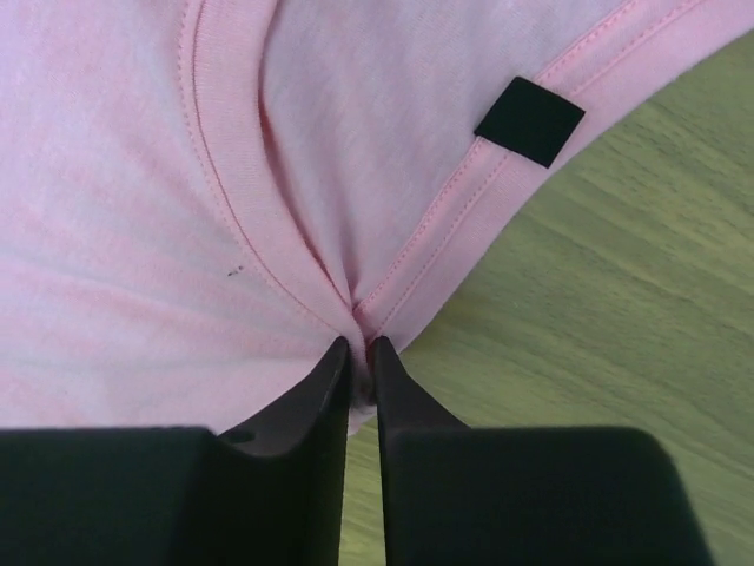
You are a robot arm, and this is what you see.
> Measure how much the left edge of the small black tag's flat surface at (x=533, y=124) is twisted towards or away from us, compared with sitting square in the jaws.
4 deg away
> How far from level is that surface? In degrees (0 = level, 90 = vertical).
3 deg
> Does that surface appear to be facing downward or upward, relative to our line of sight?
down
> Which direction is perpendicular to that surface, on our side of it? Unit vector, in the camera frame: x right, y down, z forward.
(-0.07, 0.47, -0.88)
